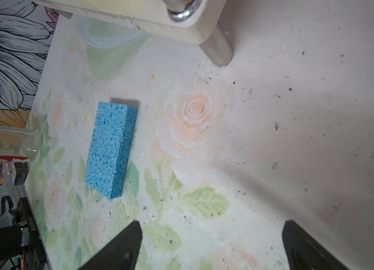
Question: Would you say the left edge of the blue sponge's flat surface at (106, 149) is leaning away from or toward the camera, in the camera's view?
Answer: Away.

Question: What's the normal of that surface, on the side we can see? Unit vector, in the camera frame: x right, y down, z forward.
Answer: [-0.59, -0.13, -0.79]

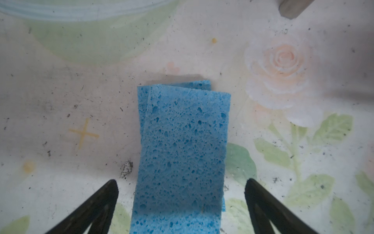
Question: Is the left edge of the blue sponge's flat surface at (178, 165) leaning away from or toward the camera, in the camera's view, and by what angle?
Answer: 0 deg.

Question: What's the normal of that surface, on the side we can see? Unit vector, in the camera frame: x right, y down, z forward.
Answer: [0.06, -0.08, -1.00]

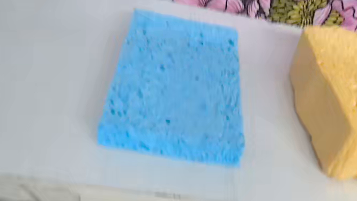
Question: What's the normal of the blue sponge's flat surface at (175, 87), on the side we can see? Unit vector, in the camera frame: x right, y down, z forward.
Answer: [0.14, -0.79, -0.59]

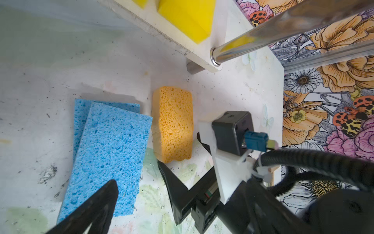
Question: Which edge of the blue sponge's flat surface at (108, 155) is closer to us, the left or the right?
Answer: Left.

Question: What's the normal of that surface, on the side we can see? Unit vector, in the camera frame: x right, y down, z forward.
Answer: [0.62, -0.03, -0.78]

